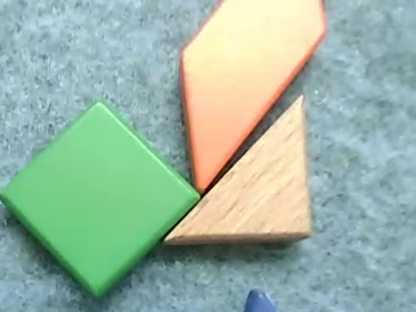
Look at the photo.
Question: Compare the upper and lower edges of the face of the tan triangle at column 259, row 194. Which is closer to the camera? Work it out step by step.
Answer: Normal (right, down, forward): x=0.15, y=-0.33, z=-0.93
Result: Lower

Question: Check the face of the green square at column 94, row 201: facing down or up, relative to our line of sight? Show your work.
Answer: Normal (right, down, forward): x=0.13, y=-0.33, z=-0.94
Result: Up

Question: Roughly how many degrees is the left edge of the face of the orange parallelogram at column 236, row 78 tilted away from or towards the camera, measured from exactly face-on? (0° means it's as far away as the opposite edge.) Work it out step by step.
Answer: Normal (right, down, forward): x=0.11, y=-0.29, z=-0.95
Result: Towards by 9°

